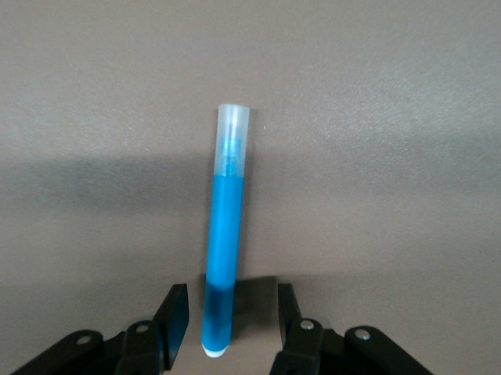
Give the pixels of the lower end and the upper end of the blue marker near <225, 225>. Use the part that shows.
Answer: <214, 357> and <235, 104>
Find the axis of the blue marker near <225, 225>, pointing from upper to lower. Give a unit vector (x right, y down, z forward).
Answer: x=-0.09, y=0.99, z=0.07
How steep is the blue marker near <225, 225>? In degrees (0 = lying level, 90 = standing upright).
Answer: 3°
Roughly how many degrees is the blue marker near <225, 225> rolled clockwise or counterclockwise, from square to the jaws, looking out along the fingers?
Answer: clockwise by 6°
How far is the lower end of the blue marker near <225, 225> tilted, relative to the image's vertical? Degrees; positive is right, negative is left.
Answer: -5
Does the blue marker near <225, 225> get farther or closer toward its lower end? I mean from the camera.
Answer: farther
